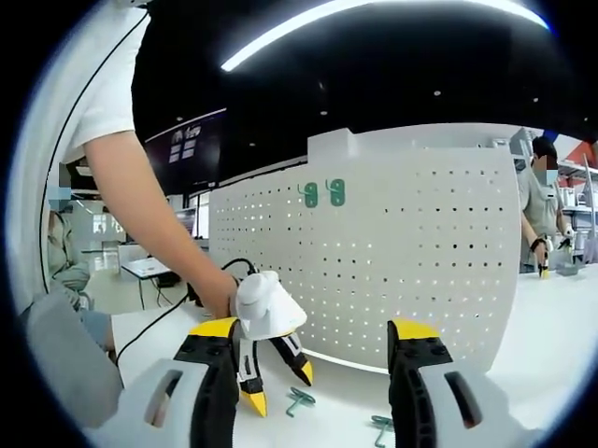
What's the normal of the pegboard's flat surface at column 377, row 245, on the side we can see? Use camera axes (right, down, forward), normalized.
x=-0.58, y=-0.02, z=-0.81
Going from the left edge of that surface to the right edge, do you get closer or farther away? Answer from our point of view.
Closer.
